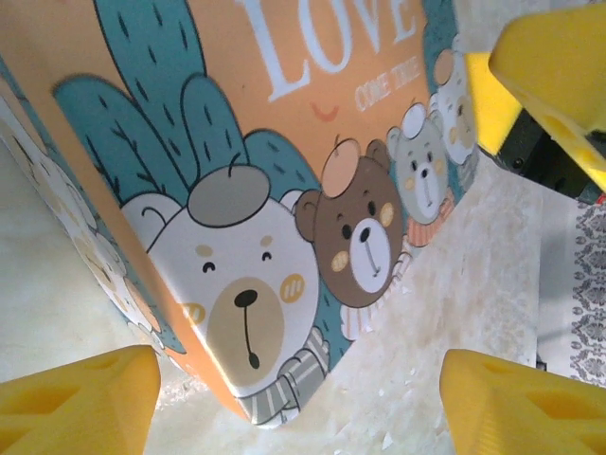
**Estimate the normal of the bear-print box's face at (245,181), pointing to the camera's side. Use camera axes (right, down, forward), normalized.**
[0.71, 0.04, -0.70]

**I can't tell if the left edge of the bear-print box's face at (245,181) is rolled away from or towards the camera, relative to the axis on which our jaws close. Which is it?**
towards the camera

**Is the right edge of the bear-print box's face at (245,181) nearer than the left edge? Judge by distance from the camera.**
no

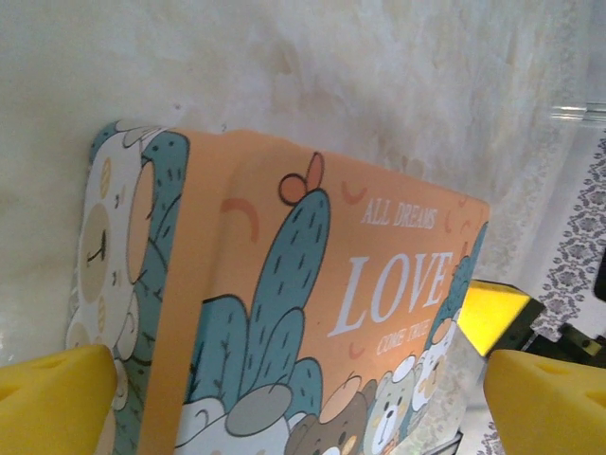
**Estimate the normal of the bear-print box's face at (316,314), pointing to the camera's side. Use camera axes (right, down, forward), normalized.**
[0.73, 0.27, -0.63]

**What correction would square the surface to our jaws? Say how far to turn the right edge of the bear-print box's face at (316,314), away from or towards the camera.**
turn it 46 degrees towards the camera

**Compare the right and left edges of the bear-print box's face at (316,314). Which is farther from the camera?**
the right edge

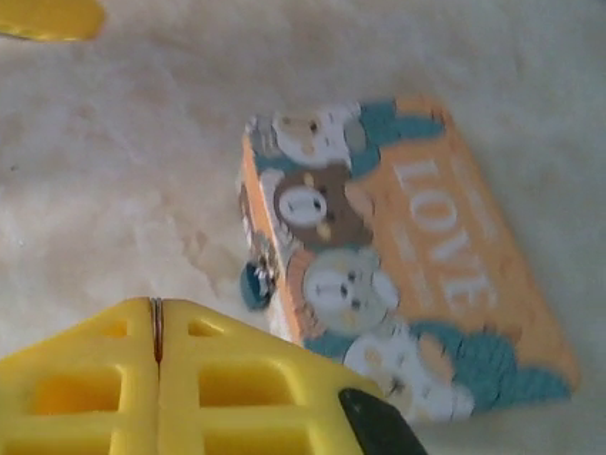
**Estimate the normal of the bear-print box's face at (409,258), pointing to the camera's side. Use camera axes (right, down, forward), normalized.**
[0.22, -0.38, -0.90]

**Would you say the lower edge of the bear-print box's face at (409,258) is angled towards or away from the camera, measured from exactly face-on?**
towards the camera

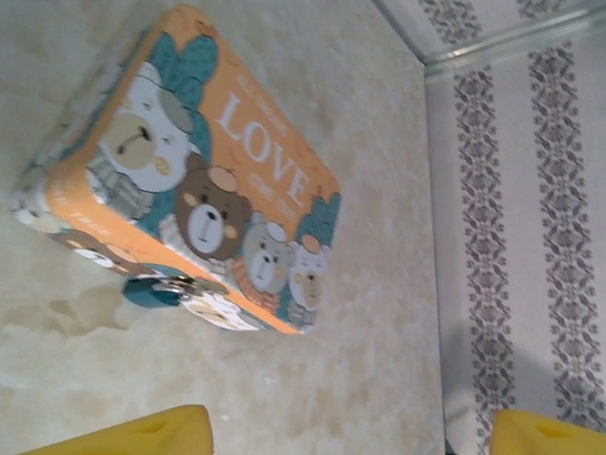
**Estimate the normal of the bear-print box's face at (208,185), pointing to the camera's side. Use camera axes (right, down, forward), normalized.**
[0.81, -0.13, -0.57]

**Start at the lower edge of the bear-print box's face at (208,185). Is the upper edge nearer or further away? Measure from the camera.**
further away

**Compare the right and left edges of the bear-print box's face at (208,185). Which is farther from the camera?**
the right edge

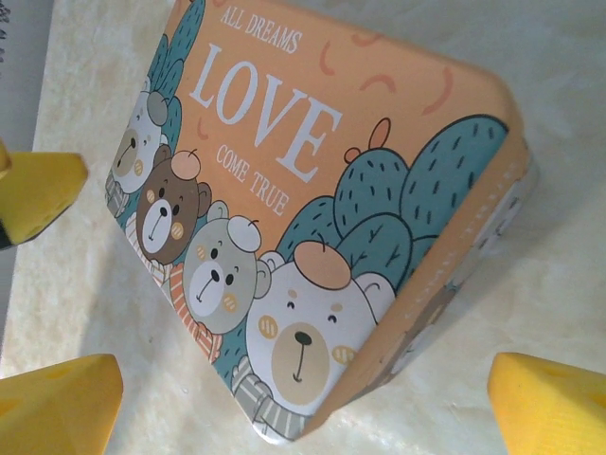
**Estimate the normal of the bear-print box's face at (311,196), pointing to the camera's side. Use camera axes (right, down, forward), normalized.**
[-0.61, -0.10, -0.78]

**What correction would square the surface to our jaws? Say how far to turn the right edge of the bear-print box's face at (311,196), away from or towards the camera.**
turn it 38 degrees away from the camera

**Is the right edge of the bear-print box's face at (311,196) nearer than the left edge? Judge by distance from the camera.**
yes

